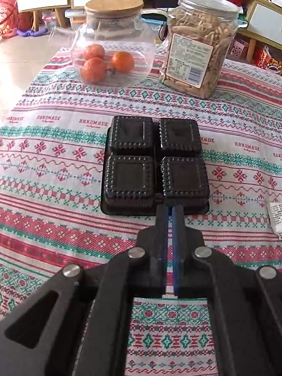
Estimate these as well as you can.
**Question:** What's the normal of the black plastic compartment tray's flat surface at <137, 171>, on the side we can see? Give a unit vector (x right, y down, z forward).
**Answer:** (0.04, -0.40, -0.92)

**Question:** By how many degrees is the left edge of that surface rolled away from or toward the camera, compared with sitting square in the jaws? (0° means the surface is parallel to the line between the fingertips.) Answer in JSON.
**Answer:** {"direction": "toward", "degrees": 9}

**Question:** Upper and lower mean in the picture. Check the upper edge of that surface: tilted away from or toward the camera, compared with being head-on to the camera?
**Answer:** Away.

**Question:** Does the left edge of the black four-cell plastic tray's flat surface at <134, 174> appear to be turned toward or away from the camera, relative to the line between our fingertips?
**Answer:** Toward.

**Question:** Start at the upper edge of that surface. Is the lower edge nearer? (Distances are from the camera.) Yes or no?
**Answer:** Yes.

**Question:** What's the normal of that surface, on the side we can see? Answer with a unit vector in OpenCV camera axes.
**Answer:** (0.04, -0.40, -0.92)

